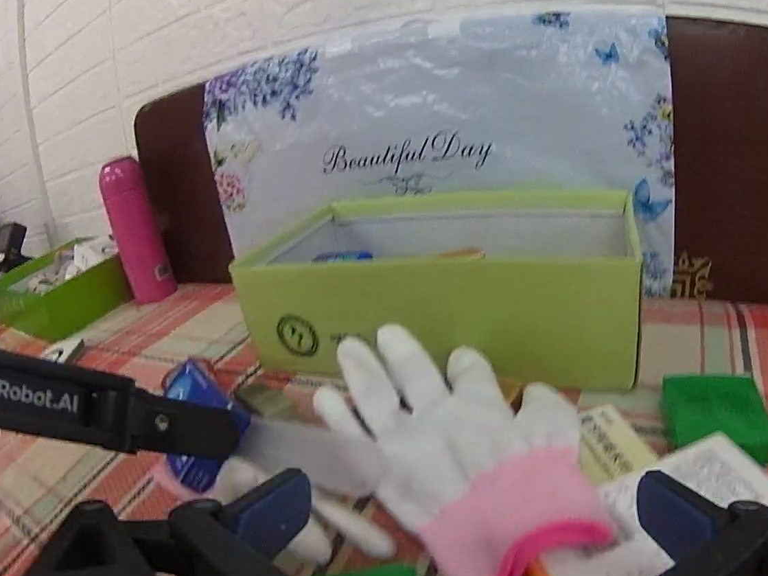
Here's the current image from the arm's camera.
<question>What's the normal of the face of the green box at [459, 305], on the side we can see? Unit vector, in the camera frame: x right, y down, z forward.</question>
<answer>x=-0.38, y=0.45, z=-0.81</answer>
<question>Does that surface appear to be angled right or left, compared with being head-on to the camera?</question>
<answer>Left.</answer>
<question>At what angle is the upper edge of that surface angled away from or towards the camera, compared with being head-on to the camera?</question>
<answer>29 degrees towards the camera.</answer>
